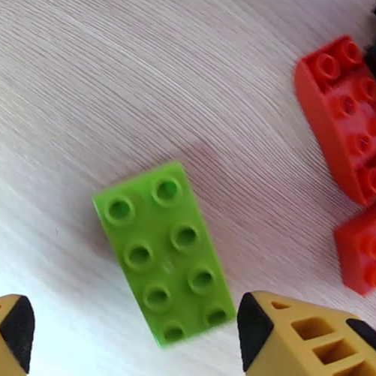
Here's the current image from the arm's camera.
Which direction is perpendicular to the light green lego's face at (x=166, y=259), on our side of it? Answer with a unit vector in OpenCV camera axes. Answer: [0.10, 0.05, -0.99]
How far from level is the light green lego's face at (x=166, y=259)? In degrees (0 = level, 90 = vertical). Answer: 2°
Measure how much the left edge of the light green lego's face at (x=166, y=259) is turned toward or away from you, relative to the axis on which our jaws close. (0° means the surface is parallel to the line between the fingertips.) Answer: 4° away
